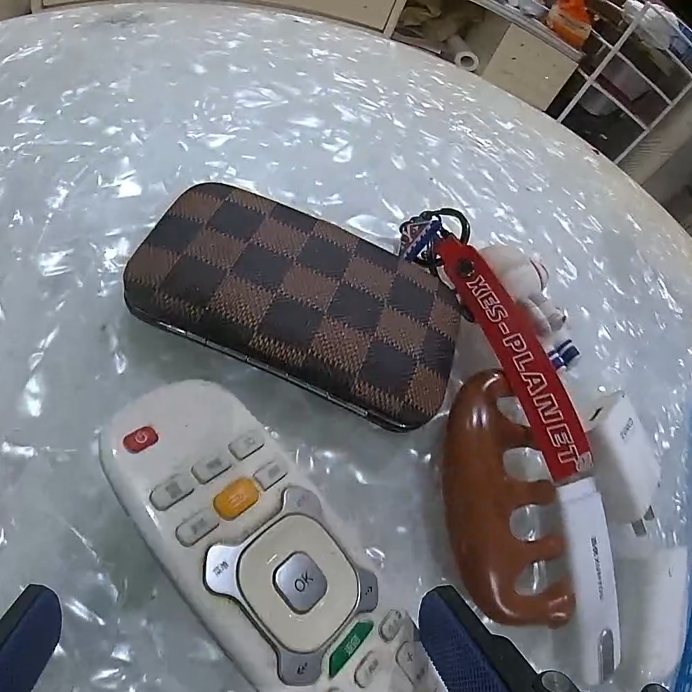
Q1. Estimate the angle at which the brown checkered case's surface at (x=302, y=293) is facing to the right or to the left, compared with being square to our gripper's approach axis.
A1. right by 6°

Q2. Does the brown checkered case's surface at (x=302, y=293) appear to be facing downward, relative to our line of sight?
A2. no

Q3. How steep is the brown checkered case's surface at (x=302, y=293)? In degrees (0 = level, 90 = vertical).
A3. 1°

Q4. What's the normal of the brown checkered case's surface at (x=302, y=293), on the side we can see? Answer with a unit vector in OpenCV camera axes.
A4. x=0.32, y=-0.43, z=-0.84

